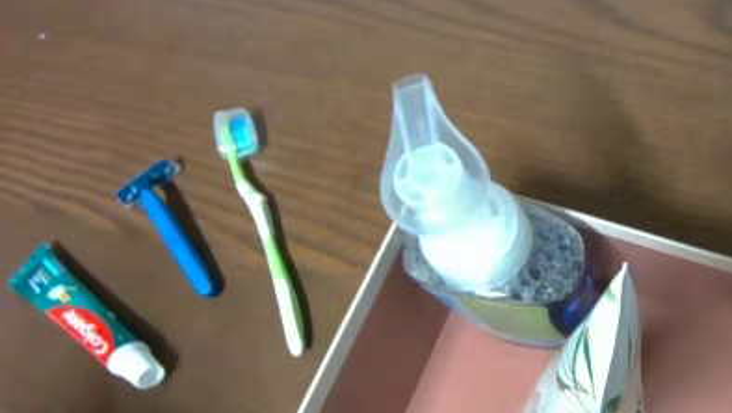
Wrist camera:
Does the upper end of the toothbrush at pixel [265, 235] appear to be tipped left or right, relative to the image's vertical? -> left
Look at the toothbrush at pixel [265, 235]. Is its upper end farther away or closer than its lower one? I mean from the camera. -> farther away
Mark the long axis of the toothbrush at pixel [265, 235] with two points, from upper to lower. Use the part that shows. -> [223, 110] and [306, 353]
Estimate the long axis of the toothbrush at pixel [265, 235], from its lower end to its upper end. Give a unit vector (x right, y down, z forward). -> [-0.30, -0.77, 0.56]
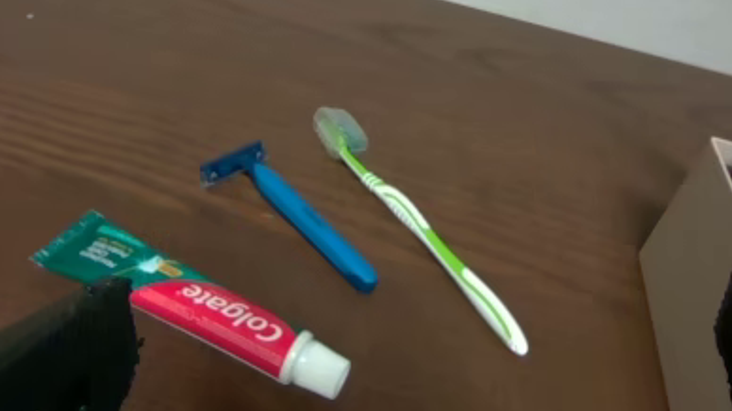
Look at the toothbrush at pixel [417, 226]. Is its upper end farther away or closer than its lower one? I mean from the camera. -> farther away
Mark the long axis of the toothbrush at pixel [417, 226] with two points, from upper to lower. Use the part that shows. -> [315, 112] and [528, 350]
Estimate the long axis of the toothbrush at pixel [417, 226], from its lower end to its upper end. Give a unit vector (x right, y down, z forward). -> [-0.56, -0.65, 0.52]
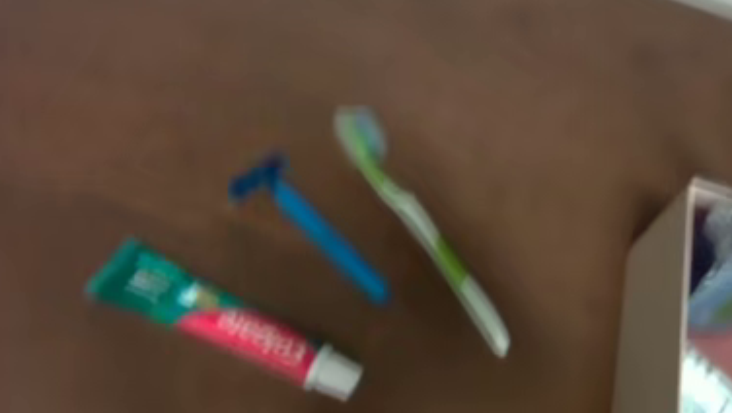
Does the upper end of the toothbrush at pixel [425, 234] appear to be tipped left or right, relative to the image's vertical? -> left
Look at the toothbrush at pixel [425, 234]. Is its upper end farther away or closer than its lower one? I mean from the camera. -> farther away
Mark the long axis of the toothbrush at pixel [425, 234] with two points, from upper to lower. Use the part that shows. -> [335, 112] and [511, 349]
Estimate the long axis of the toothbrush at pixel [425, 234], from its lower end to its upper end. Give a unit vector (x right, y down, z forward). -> [-0.52, -0.74, 0.42]
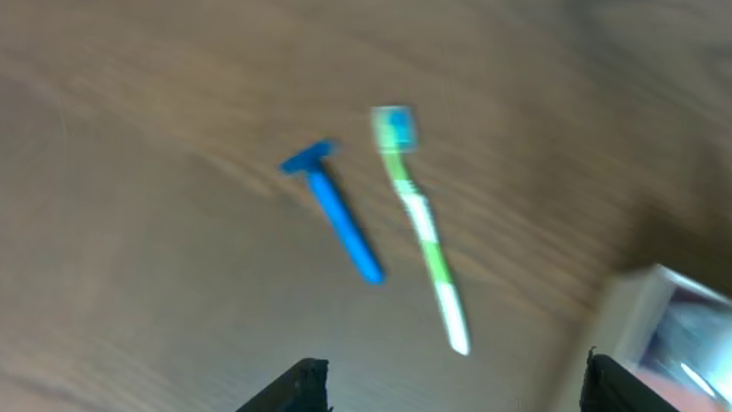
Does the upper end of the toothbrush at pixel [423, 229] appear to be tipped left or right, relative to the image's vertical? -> left
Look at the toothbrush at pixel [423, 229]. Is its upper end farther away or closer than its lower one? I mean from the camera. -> farther away
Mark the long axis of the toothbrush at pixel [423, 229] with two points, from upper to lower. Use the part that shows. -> [379, 106] and [467, 353]
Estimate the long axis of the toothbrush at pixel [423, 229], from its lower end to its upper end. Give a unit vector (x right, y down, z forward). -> [-0.30, -0.91, 0.29]
